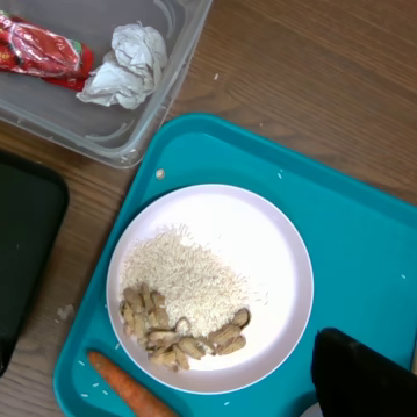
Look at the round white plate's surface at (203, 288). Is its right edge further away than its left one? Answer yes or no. Yes
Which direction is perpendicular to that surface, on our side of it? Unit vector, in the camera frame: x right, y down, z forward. (0.27, -0.07, -0.96)
